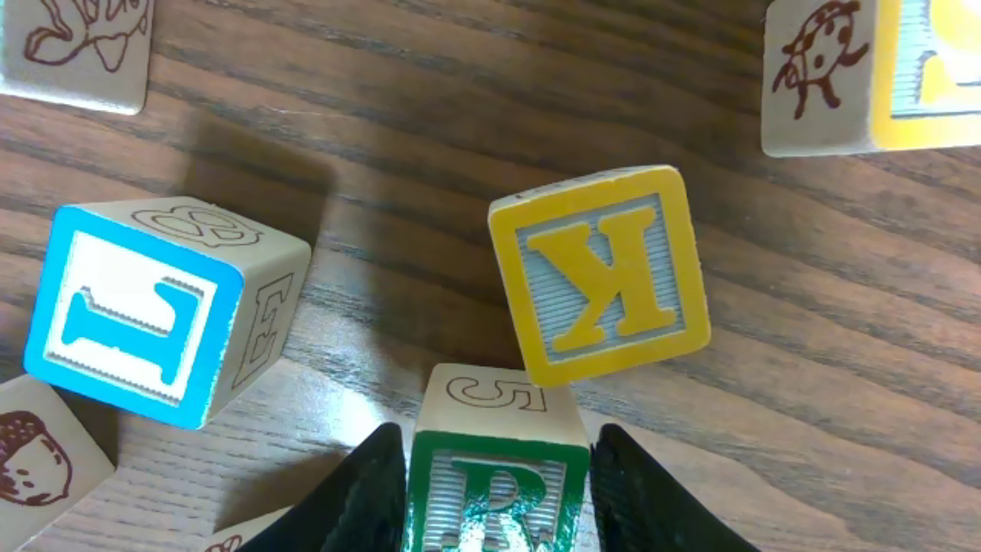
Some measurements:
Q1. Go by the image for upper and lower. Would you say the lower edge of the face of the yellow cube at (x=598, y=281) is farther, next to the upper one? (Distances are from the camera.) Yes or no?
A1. yes

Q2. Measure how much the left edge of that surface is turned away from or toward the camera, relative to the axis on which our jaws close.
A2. 1° toward the camera

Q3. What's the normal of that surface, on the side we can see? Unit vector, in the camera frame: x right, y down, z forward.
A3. x=0.00, y=0.20, z=-0.98

